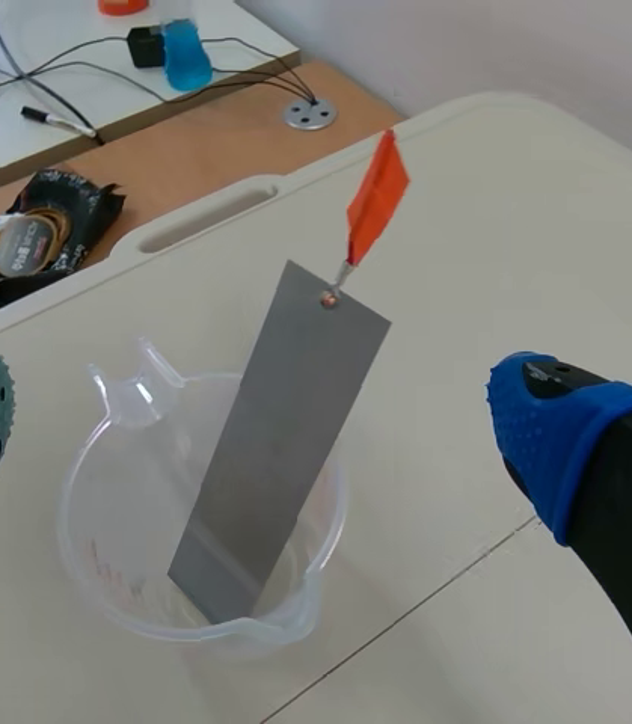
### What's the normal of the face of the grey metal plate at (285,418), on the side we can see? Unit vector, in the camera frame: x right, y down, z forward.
[-0.57, 0.13, -0.81]

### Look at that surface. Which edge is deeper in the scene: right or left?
Left.

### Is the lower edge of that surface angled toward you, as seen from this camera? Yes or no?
No.

